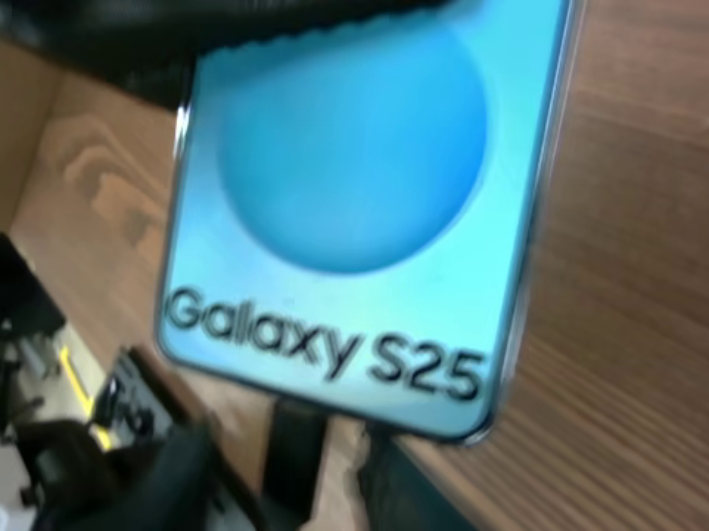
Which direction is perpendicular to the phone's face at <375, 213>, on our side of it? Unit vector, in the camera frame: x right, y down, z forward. x=-0.24, y=0.02, z=-0.97
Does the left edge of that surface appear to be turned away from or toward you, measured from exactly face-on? away from me
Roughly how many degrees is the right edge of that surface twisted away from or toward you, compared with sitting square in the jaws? toward me by 21°
